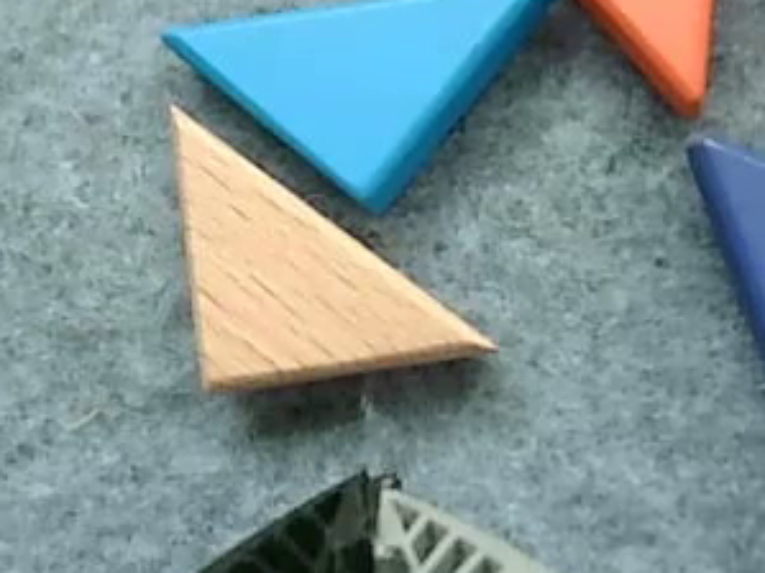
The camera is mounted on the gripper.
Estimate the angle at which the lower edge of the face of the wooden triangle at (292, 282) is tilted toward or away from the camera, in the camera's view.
8° toward

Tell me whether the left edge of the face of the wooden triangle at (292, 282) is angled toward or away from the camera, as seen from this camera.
away

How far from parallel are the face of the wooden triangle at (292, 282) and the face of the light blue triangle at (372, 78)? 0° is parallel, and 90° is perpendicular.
2°

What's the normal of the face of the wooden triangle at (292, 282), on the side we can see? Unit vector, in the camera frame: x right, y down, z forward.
[-0.19, -0.13, -0.97]

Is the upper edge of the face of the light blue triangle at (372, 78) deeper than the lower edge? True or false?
true

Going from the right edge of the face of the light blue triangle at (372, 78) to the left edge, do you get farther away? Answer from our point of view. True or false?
true

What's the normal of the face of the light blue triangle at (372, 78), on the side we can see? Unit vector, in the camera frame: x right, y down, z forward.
[-0.22, -0.13, -0.97]

